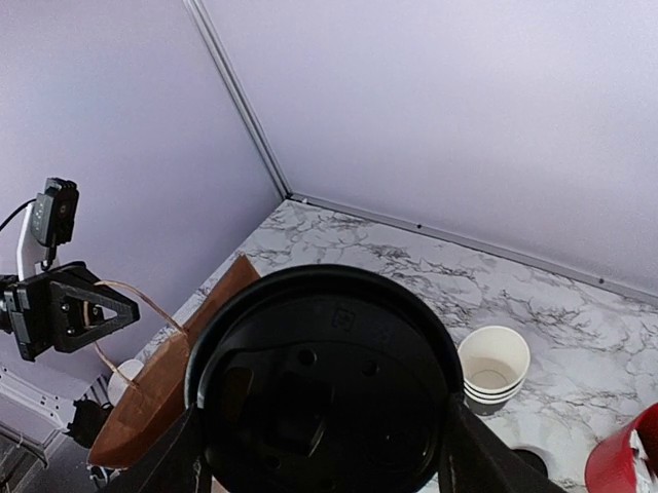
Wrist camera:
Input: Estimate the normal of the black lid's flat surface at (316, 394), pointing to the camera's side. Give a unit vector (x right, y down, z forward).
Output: (0.02, -0.22, -0.98)
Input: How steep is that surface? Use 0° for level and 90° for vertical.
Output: 38 degrees.
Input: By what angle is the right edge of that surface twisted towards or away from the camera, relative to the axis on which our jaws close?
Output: 0 degrees.
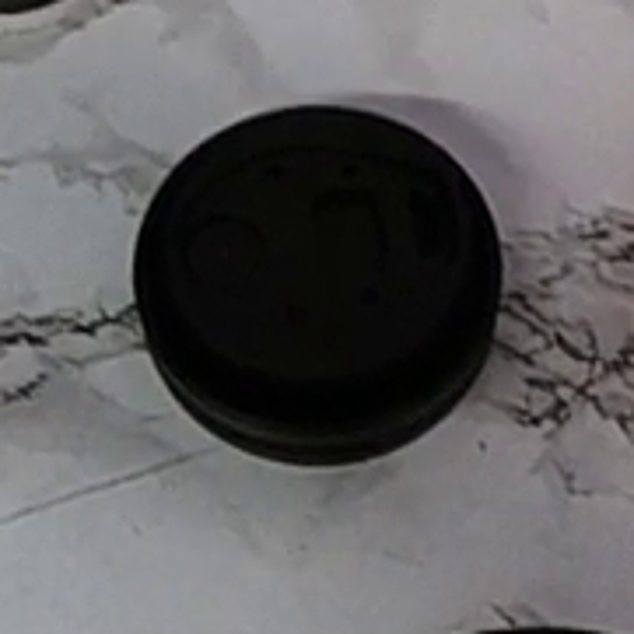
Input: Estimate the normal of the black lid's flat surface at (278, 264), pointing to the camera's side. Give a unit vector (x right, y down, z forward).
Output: (-0.06, -0.40, -0.91)
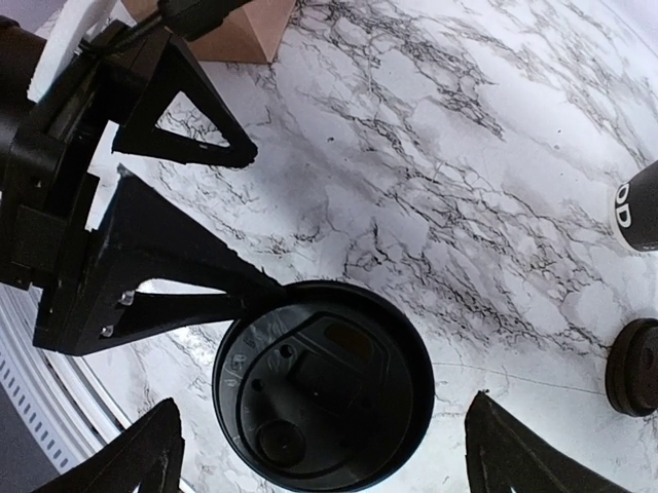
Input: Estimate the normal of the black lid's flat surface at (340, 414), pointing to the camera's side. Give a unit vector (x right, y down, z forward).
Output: (-0.18, -0.19, -0.97)
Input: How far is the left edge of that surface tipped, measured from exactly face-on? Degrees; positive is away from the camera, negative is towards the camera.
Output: 9
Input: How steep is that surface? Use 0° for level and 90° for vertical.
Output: 9 degrees.
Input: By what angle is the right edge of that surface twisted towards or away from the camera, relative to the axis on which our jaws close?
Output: Towards the camera by 11 degrees.
